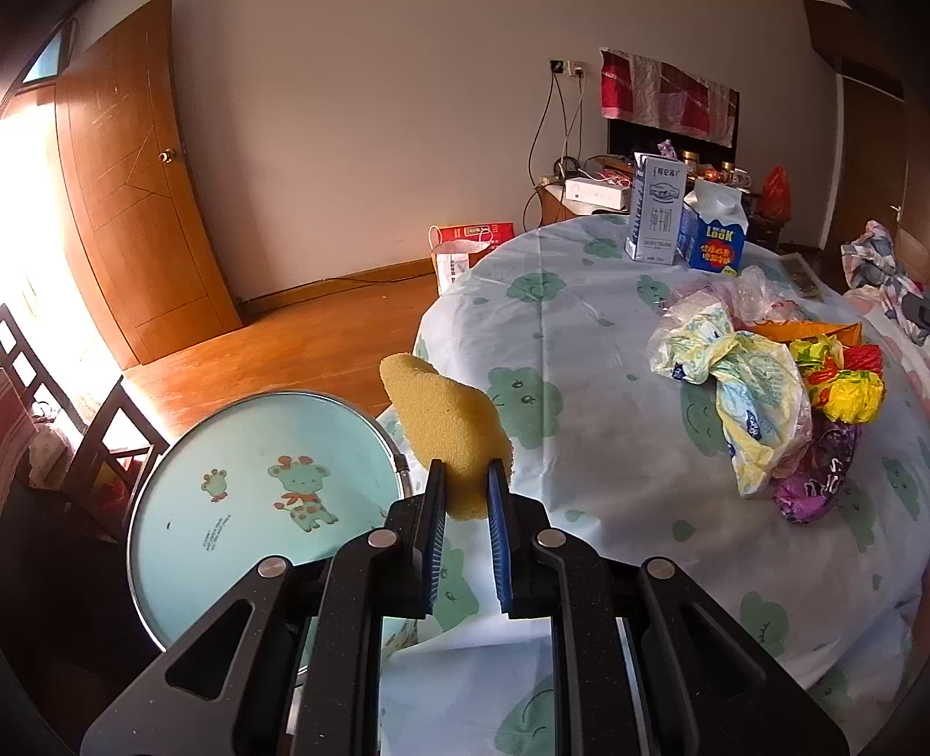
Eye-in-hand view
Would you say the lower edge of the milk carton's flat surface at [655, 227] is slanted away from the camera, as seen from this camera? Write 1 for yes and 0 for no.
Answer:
1
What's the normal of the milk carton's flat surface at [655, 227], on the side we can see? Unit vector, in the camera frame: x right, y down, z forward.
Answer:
[-0.08, 0.66, -0.74]
